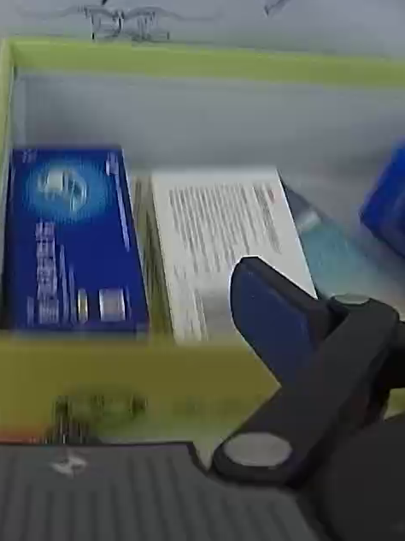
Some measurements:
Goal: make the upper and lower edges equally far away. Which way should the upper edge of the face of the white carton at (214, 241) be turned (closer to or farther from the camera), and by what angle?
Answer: Turn it 37° closer to the camera
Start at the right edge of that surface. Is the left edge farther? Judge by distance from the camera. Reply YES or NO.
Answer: NO
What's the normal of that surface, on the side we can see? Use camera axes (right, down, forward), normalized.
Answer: [0.17, -0.55, -0.82]
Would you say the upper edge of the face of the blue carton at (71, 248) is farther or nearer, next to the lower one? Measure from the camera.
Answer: Farther
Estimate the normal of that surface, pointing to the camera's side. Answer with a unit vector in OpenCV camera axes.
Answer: [0.16, -0.58, -0.80]
